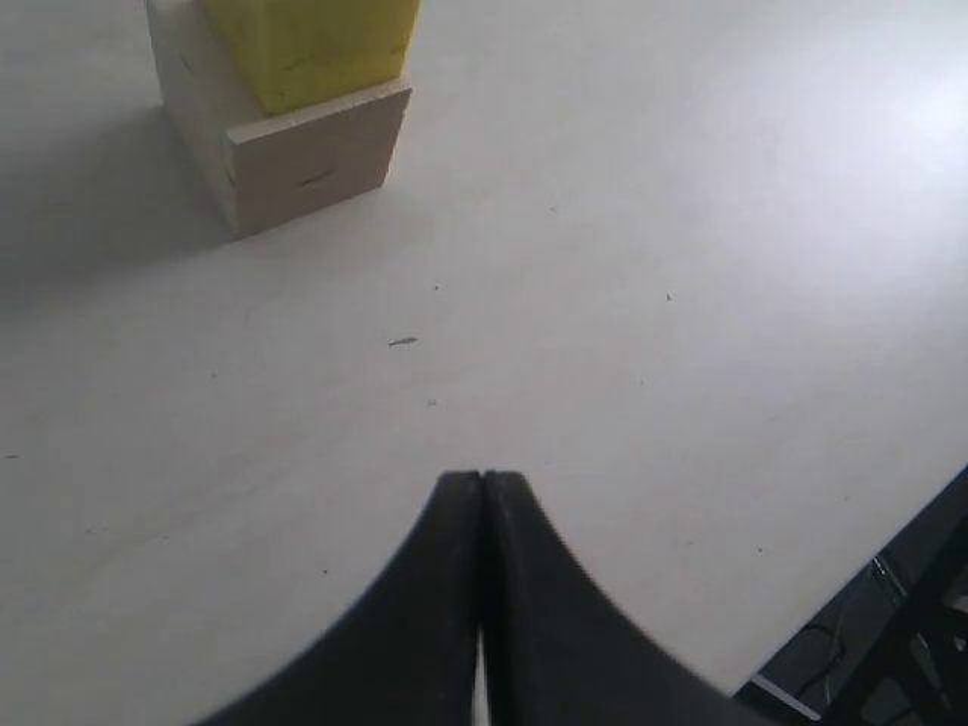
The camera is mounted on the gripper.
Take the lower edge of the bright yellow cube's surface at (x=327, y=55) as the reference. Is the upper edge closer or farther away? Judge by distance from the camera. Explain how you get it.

Normal (right, down, forward): [0.50, 0.85, -0.16]
Result: closer

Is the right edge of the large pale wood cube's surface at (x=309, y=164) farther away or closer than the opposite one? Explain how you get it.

Normal (right, down, forward): [0.51, 0.85, -0.12]
Result: farther away

